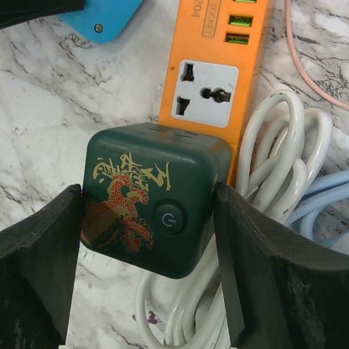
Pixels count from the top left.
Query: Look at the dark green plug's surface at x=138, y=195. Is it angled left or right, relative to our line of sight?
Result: left
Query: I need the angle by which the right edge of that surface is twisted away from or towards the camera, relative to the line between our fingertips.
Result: 17 deg towards the camera
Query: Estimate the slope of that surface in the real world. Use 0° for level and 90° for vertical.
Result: 2 deg
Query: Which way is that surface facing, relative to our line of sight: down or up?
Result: down
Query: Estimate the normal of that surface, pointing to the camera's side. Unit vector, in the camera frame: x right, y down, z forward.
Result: x=-0.28, y=0.17, z=-0.94
